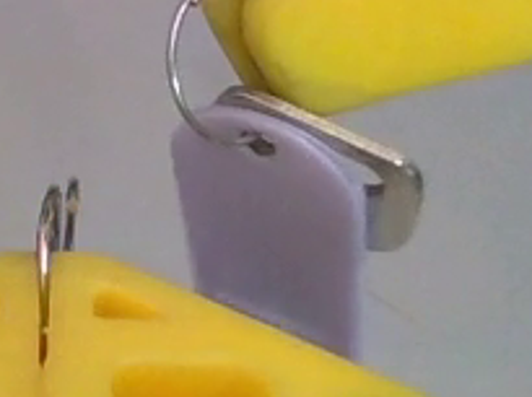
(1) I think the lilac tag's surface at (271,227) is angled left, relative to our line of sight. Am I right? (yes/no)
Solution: yes
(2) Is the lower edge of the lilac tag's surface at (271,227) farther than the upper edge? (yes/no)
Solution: yes
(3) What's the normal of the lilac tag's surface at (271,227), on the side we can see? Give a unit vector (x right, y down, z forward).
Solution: x=-0.45, y=0.60, z=-0.67
